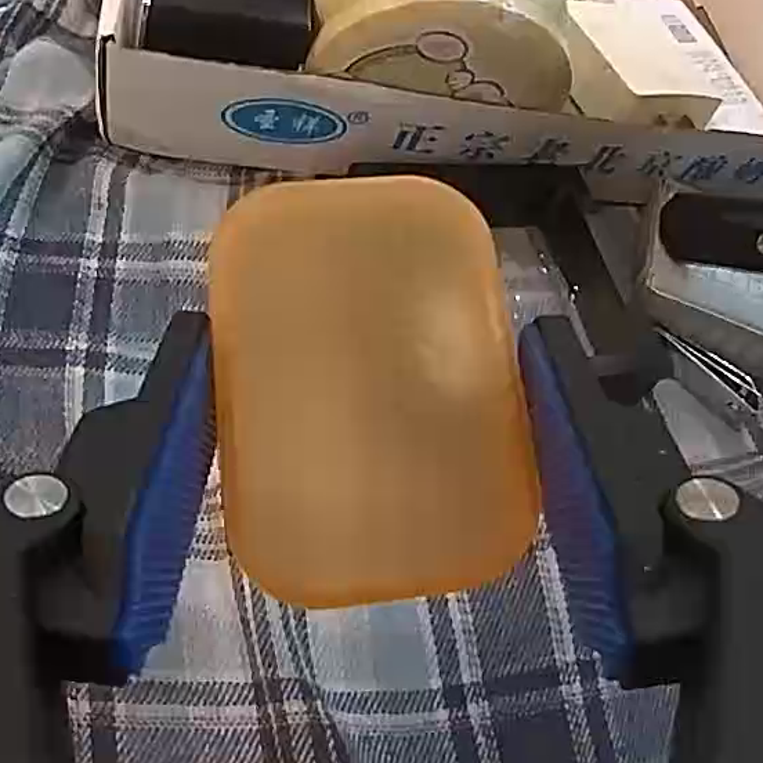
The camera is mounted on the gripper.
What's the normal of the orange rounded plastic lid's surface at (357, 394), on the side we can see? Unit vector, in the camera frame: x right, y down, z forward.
x=0.06, y=-0.14, z=-0.99
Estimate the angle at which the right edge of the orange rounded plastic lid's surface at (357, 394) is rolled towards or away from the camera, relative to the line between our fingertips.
2° away.
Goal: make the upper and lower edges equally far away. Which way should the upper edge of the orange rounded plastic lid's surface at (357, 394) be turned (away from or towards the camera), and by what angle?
Turn it 7° towards the camera.
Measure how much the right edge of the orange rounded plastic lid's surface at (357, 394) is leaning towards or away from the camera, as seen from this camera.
2° away.
